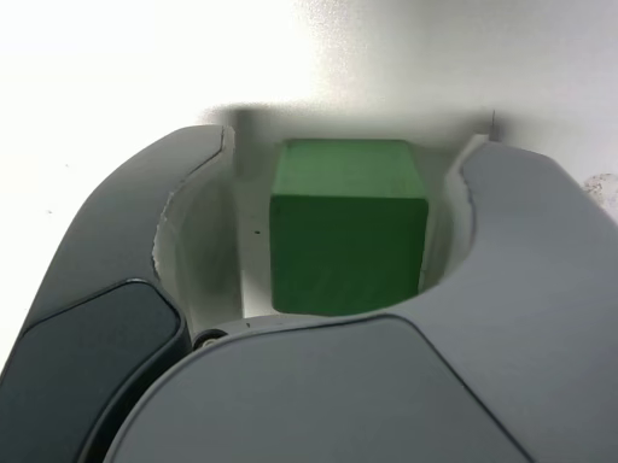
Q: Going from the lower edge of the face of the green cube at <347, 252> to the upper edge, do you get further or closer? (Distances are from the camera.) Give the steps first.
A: Normal (right, down, forward): [-0.01, 0.43, -0.90]
Result: closer
